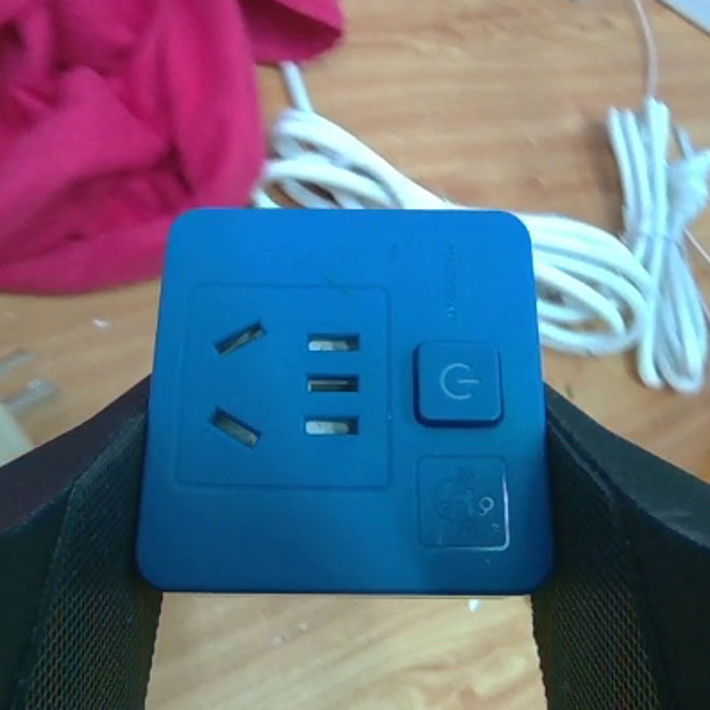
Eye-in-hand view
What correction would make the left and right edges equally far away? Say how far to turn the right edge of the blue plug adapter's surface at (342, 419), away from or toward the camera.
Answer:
turn it away from the camera by 1 degree
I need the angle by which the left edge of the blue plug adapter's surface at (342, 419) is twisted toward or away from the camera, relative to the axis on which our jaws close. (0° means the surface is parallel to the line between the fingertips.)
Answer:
0 degrees
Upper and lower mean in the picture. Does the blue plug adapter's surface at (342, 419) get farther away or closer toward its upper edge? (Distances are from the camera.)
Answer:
farther away
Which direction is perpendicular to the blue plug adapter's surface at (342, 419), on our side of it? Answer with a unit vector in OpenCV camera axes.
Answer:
x=-0.01, y=-0.30, z=-0.95
